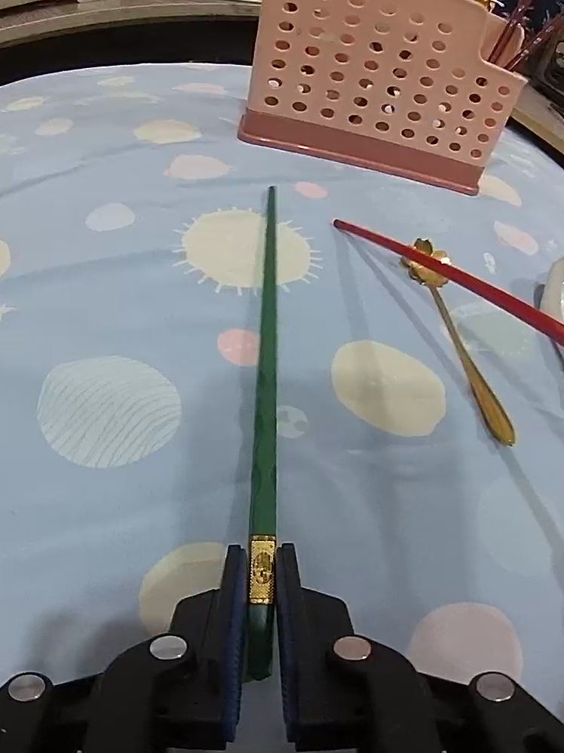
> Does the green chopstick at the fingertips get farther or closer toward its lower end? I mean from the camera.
closer
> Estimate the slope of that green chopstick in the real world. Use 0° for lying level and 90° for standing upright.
3 deg
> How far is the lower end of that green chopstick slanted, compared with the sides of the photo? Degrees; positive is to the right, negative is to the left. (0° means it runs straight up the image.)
-1
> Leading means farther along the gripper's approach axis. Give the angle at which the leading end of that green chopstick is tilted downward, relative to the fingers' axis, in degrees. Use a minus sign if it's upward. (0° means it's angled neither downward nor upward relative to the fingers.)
-41
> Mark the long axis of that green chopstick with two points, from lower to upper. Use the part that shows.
(259, 679) and (271, 186)
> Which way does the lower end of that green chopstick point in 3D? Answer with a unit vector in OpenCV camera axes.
(0.00, 0.76, -0.66)
